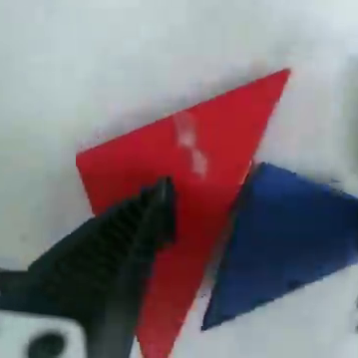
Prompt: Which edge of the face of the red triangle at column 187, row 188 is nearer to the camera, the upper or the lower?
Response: upper

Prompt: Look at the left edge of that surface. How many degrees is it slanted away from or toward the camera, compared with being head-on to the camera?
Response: away by 7°

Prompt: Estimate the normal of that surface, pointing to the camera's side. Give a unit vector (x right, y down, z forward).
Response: [-0.14, 0.15, -0.98]

